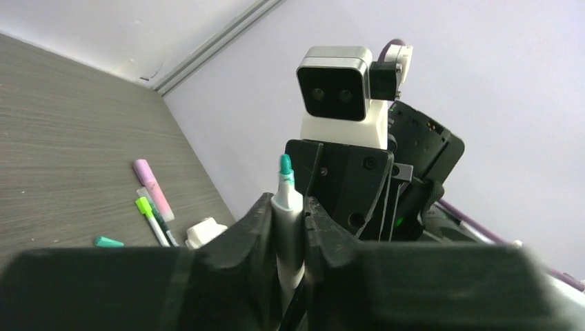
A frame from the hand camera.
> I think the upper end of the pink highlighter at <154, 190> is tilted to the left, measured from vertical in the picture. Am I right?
yep
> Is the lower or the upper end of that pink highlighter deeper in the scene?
the upper end
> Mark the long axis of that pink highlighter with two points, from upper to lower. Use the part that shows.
<137, 159> and <171, 220>
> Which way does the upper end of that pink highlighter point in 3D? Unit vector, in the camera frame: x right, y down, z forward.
[-0.53, -0.84, 0.11]
